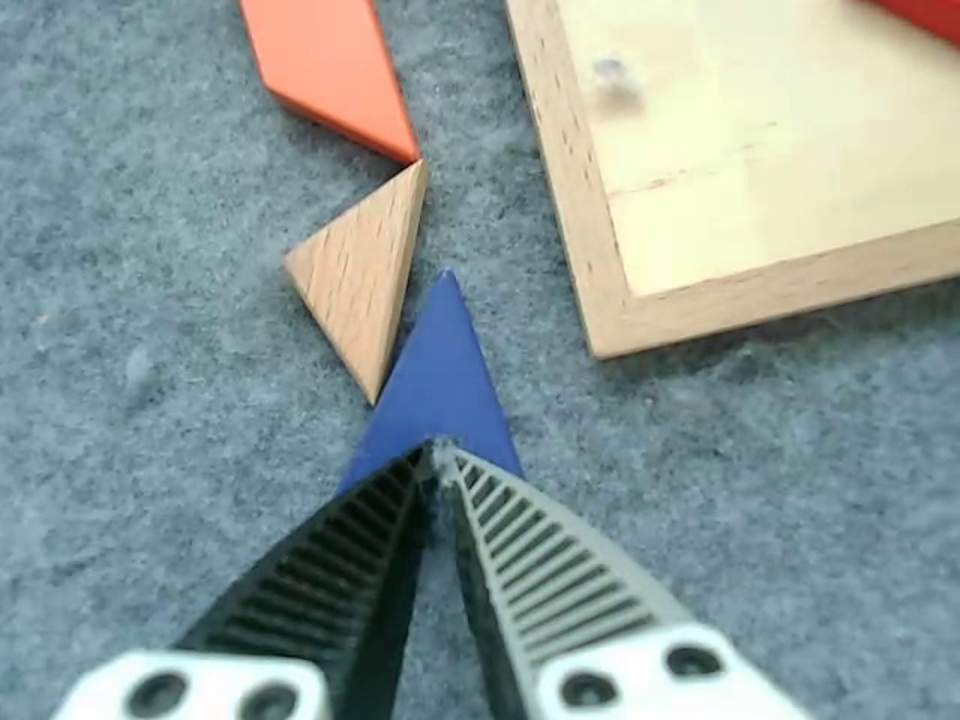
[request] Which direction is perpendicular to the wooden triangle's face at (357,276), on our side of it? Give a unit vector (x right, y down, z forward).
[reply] (-0.11, -0.05, -0.99)
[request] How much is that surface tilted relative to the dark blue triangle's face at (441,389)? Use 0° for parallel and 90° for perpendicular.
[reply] 2°
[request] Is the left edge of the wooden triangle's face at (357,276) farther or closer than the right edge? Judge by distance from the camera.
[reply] Farther
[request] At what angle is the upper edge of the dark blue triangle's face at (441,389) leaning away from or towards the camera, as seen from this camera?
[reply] 2° away from the camera
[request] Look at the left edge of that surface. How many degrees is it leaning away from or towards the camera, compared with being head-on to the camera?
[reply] 10° away from the camera
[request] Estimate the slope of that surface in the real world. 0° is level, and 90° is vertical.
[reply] 2°
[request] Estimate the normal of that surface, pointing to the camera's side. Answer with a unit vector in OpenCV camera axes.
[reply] (-0.11, -0.08, -0.99)
